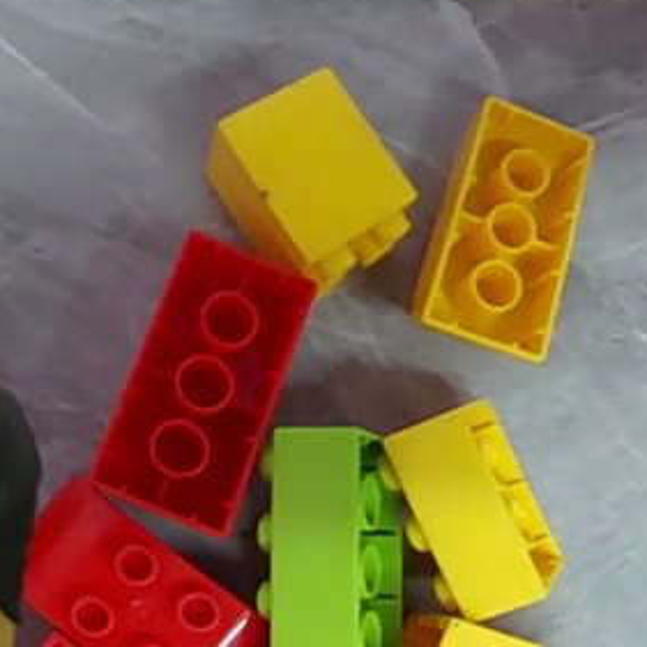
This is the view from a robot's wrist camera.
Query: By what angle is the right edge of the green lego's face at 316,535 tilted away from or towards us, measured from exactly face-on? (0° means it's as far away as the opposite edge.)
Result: towards us by 17 degrees
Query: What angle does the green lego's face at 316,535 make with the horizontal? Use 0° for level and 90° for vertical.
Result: 27 degrees
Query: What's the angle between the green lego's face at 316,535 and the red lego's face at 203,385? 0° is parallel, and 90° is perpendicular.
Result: 22 degrees
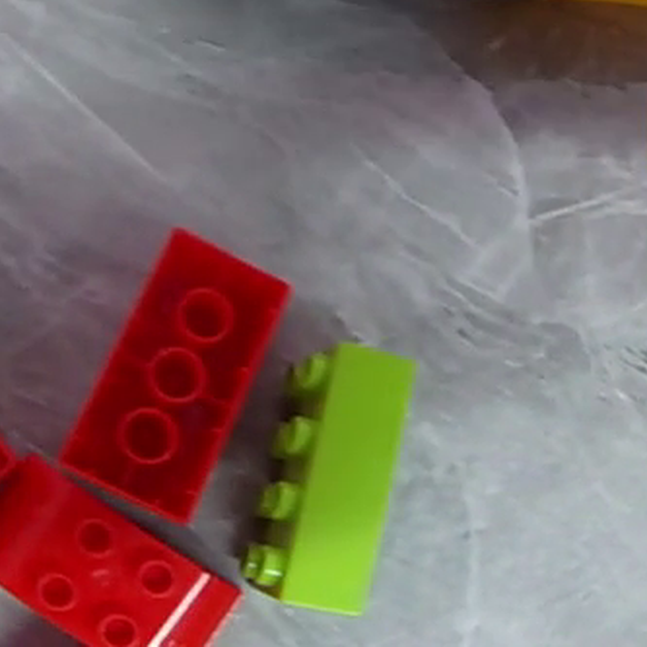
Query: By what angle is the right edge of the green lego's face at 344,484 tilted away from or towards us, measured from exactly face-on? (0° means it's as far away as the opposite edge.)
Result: away from us by 19 degrees
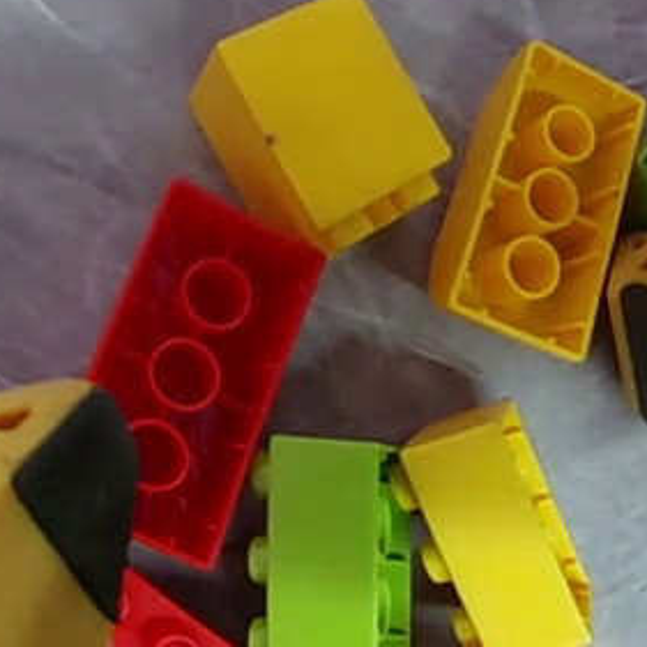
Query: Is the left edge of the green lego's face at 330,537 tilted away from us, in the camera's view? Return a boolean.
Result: true
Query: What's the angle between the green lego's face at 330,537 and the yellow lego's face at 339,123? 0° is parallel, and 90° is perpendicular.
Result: 25 degrees
